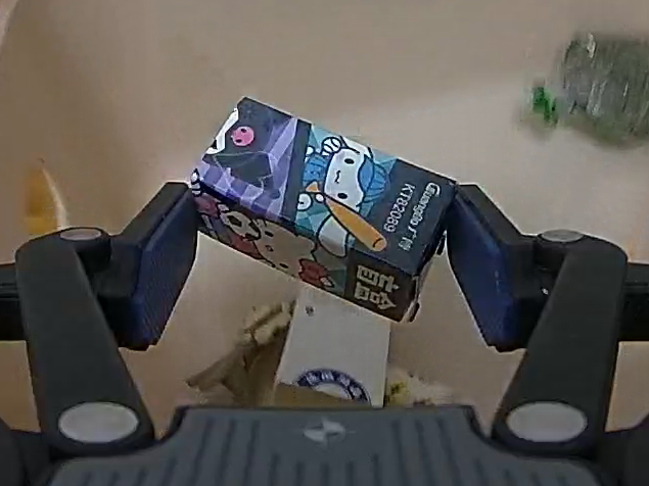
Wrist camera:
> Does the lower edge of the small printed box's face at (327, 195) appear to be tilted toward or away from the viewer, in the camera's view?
Toward the viewer.
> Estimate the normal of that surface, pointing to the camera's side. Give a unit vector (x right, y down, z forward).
[0.00, -0.36, -0.93]
